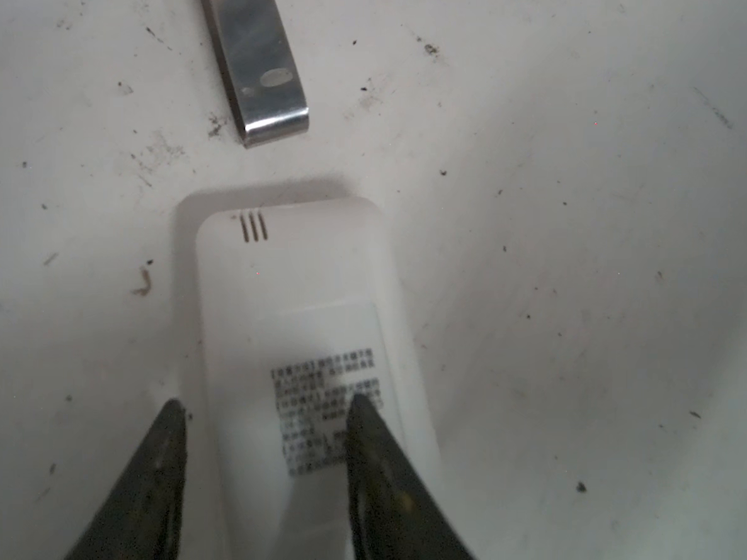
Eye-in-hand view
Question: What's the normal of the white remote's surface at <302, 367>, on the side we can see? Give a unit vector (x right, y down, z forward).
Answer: (0.41, -0.12, -0.91)

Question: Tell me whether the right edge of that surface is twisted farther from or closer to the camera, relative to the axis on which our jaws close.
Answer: farther

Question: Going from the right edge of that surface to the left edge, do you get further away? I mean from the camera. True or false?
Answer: false

